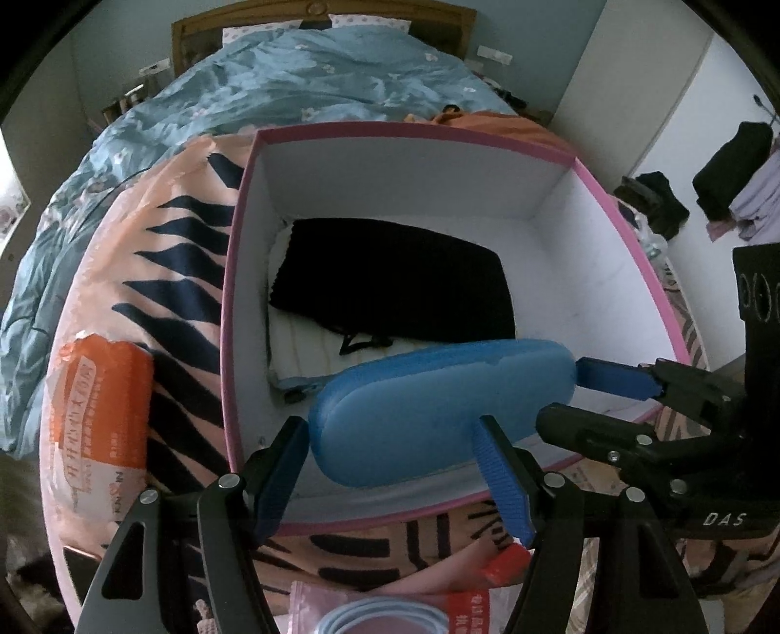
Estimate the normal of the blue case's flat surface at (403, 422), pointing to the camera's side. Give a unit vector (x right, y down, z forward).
x=0.29, y=0.00, z=-0.96
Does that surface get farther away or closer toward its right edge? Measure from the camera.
Farther away
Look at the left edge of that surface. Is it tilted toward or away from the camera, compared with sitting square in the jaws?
Toward the camera
